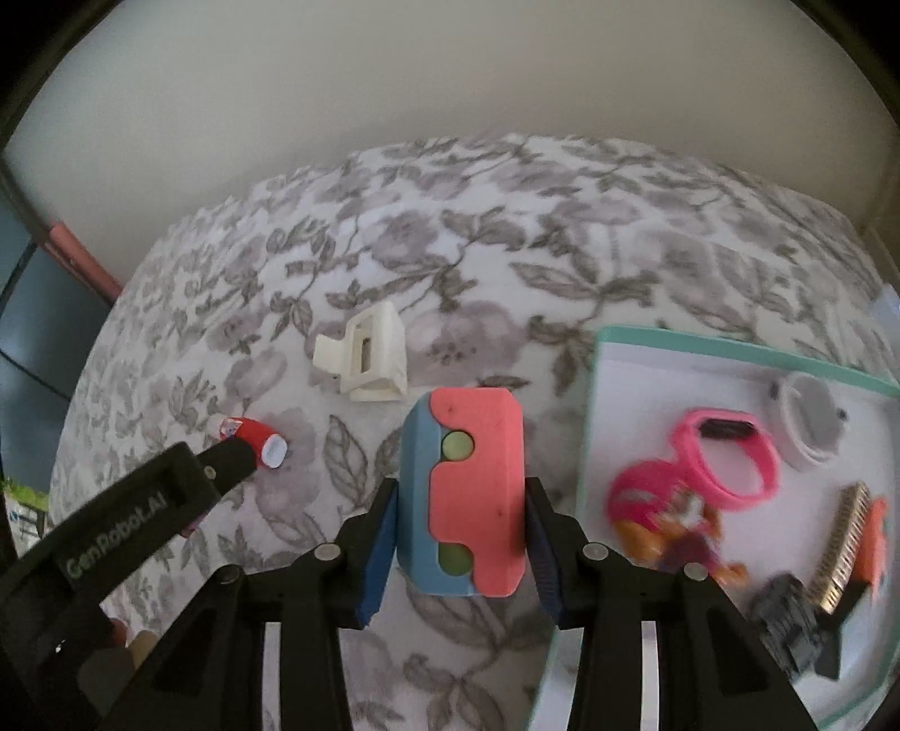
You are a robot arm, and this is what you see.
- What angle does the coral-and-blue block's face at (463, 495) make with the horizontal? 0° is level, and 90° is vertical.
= 10 degrees
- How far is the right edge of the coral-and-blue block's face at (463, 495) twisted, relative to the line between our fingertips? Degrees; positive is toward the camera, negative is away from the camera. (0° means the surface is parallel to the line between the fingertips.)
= 2
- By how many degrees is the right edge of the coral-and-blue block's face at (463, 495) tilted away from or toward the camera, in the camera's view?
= toward by 1 degree
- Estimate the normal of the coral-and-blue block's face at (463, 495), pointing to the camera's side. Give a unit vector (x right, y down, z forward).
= [-0.06, -0.46, -0.89]
